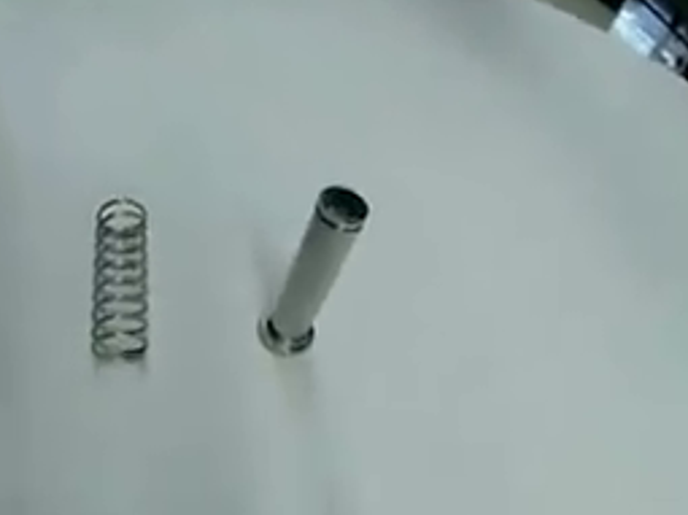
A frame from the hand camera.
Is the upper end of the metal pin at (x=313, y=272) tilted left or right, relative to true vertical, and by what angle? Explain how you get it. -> Ends: upper (x=349, y=189); lower (x=276, y=354)
Axis, lower to upper (right, down, forward): (0.31, -0.60, -0.74)
Up: (0.33, -0.66, -0.68)
Result: 0°.
